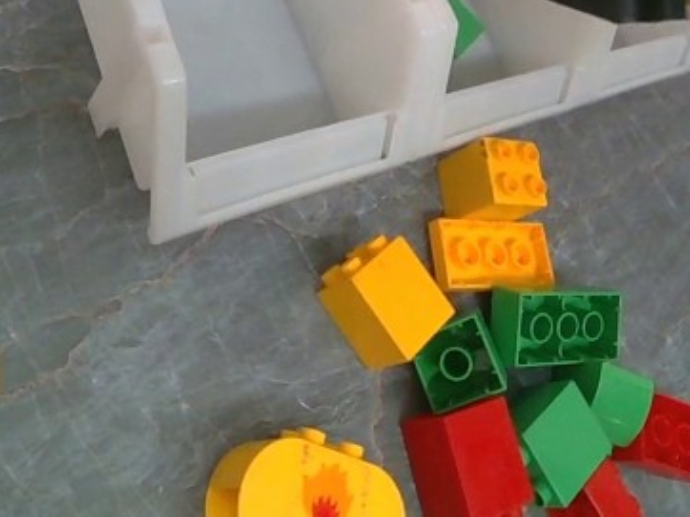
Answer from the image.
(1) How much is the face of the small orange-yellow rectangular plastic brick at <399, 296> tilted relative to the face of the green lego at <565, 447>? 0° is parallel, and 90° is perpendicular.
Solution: 2°.
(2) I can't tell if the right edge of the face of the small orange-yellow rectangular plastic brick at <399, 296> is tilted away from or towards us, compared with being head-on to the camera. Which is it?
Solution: Away.
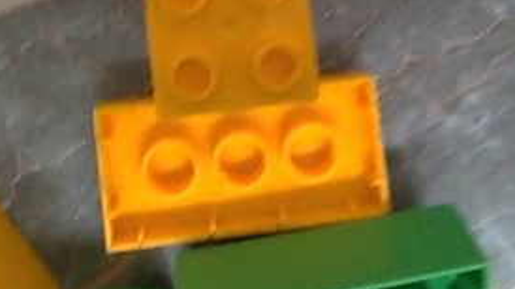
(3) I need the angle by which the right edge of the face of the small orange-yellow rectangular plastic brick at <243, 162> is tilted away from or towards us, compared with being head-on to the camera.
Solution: 5° away.
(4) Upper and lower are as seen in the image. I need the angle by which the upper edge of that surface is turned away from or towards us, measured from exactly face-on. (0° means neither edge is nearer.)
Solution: 12° towards.
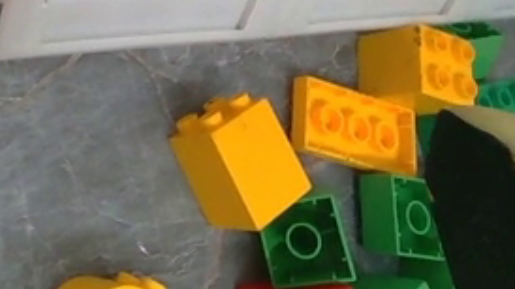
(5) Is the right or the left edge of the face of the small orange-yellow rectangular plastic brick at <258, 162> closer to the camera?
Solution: Left.
